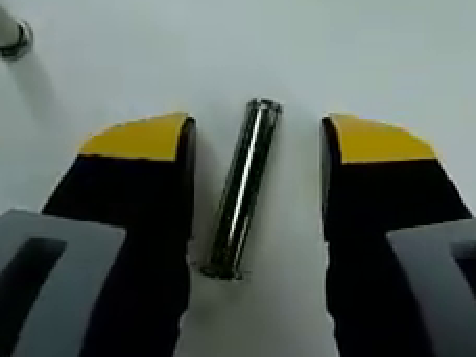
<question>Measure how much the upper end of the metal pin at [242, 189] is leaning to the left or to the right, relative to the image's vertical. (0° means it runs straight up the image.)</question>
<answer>14° right.</answer>
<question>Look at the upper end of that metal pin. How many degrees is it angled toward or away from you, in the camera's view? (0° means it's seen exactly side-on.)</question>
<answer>3° away.</answer>
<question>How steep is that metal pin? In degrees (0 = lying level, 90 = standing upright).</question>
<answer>2°.</answer>
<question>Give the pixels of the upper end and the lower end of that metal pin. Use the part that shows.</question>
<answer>[264, 98] and [219, 278]</answer>
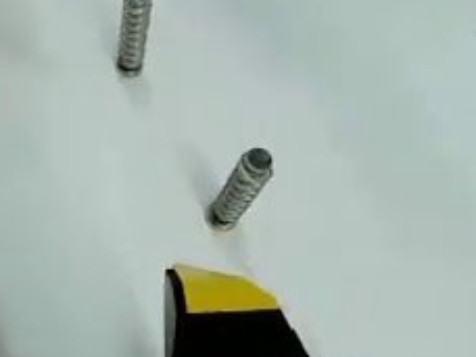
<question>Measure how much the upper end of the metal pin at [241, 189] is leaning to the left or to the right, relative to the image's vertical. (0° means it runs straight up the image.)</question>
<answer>35° right.</answer>
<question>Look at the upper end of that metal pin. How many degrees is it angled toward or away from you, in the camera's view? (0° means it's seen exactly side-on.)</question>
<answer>56° toward.</answer>
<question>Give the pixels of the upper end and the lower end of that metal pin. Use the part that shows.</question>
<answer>[267, 150] and [214, 227]</answer>
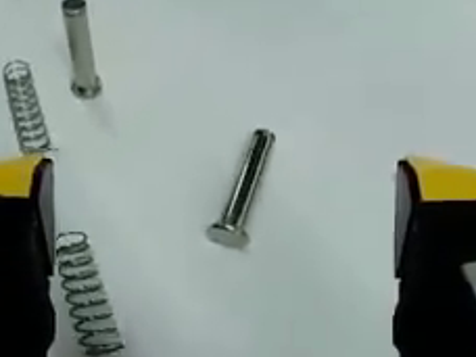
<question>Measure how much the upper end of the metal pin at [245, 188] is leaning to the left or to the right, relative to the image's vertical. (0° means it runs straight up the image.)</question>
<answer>20° right.</answer>
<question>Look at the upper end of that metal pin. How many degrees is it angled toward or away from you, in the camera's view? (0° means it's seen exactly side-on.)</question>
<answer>26° away.</answer>
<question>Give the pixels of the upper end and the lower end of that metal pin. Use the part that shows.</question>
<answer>[265, 129] and [223, 245]</answer>
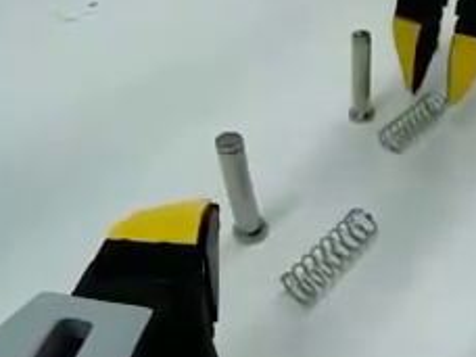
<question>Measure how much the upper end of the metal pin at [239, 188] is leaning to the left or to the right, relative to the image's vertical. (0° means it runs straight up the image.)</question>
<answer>13° left.</answer>
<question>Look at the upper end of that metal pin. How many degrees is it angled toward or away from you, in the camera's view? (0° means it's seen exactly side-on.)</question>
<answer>49° toward.</answer>
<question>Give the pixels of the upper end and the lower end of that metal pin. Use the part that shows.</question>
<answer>[227, 132] and [254, 243]</answer>
